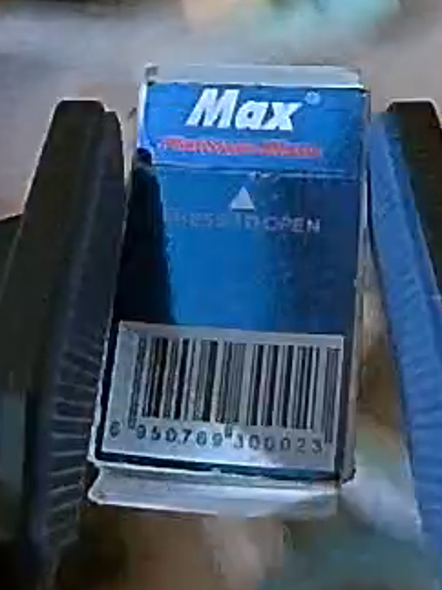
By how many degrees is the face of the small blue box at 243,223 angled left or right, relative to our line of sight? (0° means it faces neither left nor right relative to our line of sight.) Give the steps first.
Normal (right, down, forward): x=-0.07, y=-0.07, z=-0.99
Result: Left by 3°
